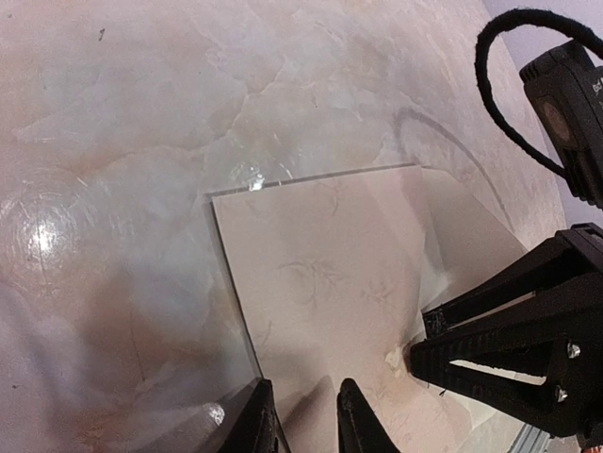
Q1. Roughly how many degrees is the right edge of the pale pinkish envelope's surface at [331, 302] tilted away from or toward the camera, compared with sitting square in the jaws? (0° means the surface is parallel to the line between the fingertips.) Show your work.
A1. Normal (right, down, forward): (0.54, -0.18, -0.82)
Line between the fingertips: (1.00, -0.02, -0.01)
Result: 34° away from the camera.

